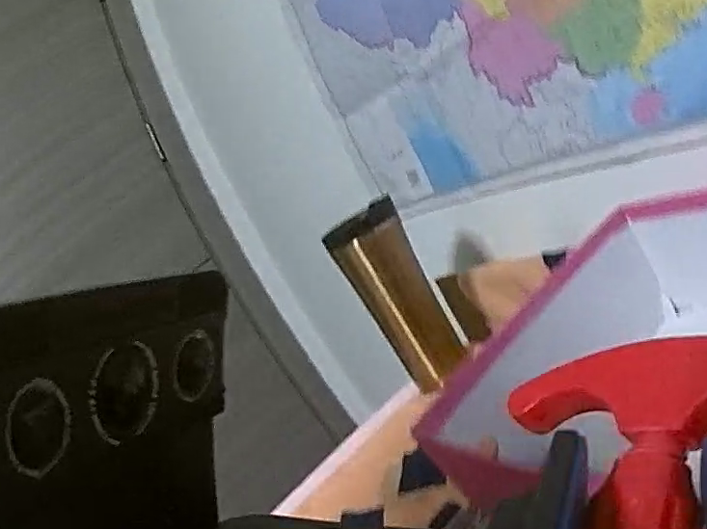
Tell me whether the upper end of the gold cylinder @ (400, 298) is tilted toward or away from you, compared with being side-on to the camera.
Toward

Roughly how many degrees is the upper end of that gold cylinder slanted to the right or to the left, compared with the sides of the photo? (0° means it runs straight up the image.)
30 degrees left

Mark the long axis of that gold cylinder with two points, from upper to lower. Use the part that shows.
(354, 212) and (450, 382)

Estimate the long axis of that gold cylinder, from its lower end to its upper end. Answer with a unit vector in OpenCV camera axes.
[-0.50, -0.84, -0.21]

